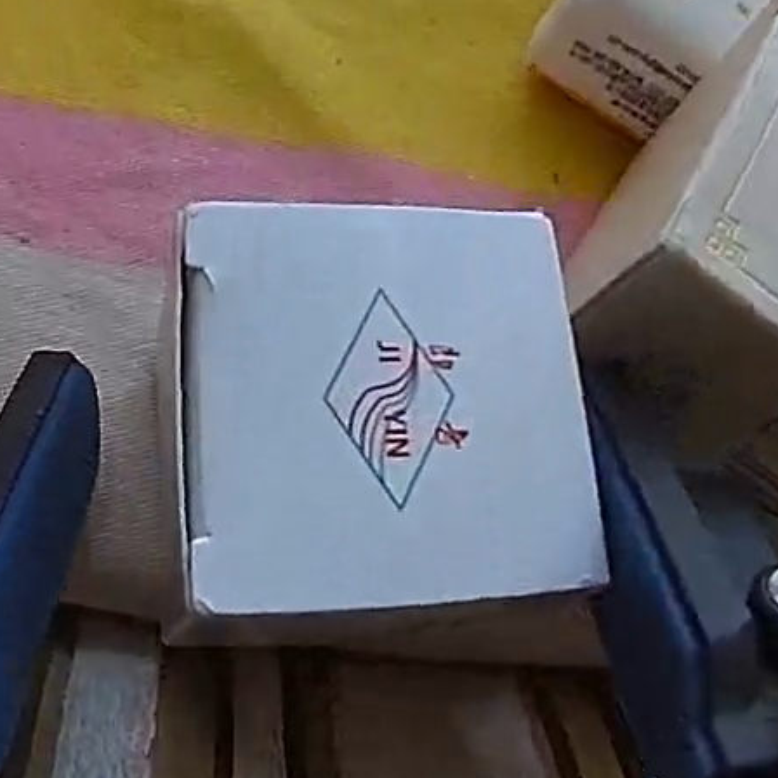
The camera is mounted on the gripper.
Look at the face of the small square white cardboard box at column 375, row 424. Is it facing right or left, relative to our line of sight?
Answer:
right
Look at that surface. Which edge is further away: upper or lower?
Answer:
the upper edge
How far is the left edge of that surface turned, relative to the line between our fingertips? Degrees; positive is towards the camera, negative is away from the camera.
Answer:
6
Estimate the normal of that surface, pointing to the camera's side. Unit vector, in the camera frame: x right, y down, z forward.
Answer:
(0.17, -0.28, -0.94)
